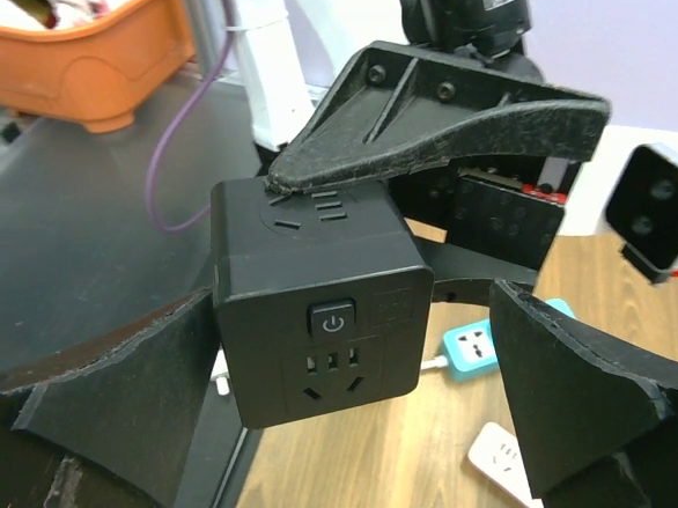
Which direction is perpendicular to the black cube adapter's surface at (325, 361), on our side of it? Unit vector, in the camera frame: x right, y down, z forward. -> (0.23, 0.58, -0.79)
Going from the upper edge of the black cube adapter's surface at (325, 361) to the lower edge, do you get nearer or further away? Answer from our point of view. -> further away
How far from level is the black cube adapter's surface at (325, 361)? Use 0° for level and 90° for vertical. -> 72°
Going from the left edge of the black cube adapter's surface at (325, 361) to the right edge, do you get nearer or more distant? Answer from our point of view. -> more distant
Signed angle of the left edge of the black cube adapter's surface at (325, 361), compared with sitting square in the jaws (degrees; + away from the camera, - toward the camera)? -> -16
